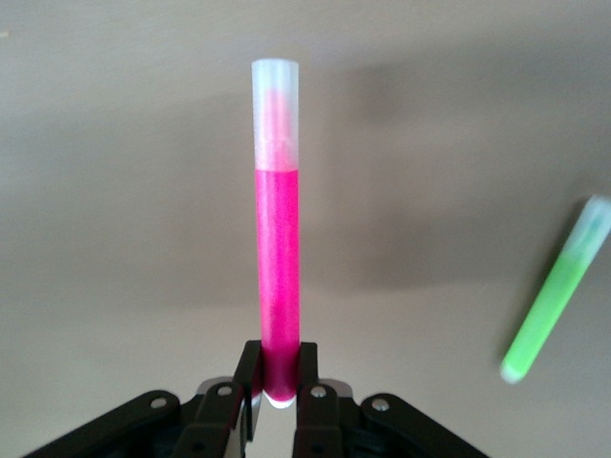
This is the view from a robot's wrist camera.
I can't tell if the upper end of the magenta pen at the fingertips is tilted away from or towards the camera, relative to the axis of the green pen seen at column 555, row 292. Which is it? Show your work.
Ends: upper column 275, row 59; lower column 281, row 407
Axis, lower to upper (right, down, forward): (0.00, -0.97, -0.24)
Other ends: upper column 605, row 196; lower column 507, row 382
Other axis, lower to upper: (0.12, -0.88, -0.45)
Result: Away from the camera.

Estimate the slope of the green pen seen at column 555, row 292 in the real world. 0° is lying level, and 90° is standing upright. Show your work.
Ends: lower column 507, row 382; upper column 605, row 196
Axis, upper to lower (right, down, forward): (-0.12, 0.88, 0.45)
Up: (-0.09, 0.44, -0.89)
Result: 0°.

